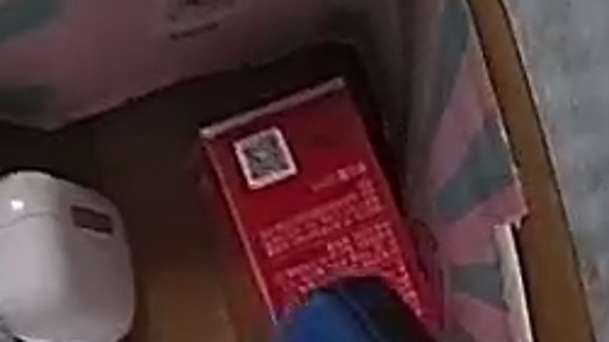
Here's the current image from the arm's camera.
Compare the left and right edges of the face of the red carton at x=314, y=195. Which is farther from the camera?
the right edge
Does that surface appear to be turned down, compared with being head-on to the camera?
no
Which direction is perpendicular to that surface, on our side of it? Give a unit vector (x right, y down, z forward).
(0.21, -0.30, -0.93)
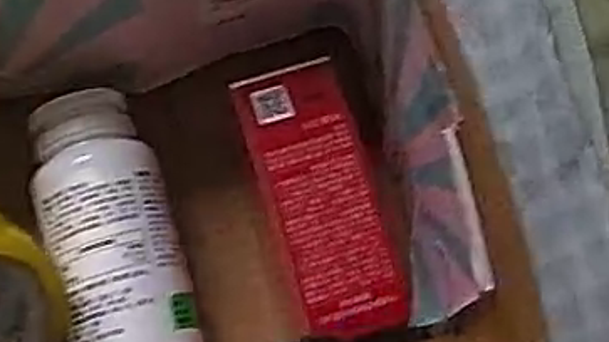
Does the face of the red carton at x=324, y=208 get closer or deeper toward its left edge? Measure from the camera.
closer
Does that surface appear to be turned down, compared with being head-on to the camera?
no
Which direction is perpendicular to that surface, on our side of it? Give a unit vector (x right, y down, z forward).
(0.17, -0.29, -0.94)
